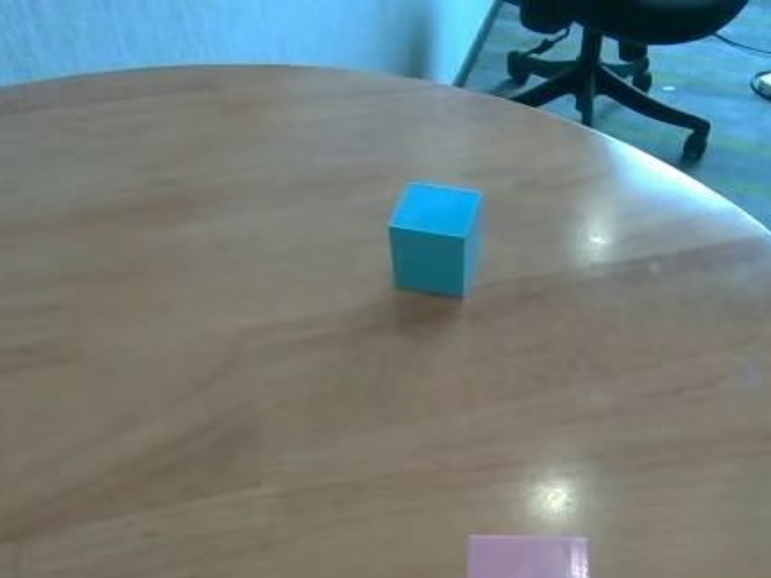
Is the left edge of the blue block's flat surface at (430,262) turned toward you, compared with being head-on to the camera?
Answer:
No.
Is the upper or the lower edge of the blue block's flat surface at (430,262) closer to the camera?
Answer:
Upper.
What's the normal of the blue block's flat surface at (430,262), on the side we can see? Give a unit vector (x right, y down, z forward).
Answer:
[-0.30, 0.65, -0.70]
